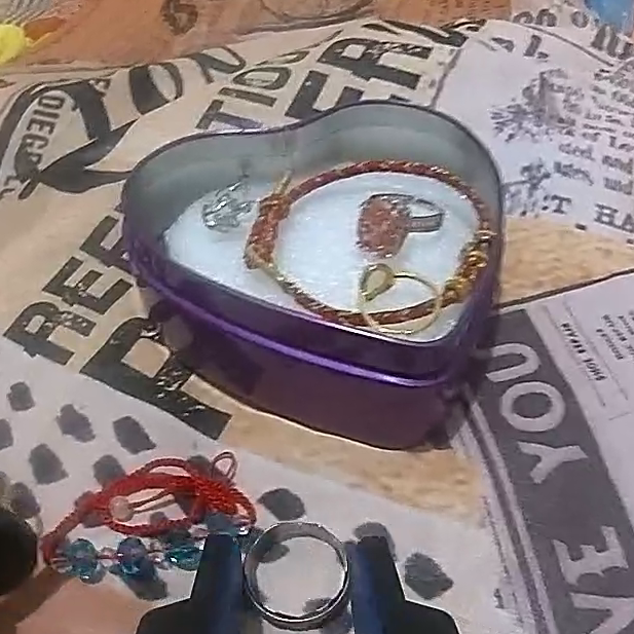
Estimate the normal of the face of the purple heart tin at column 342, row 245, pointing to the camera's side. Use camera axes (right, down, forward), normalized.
[-0.06, -0.63, -0.77]
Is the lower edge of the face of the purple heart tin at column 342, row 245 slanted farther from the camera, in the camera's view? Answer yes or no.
No
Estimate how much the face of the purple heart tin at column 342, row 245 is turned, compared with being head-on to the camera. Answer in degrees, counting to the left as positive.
2
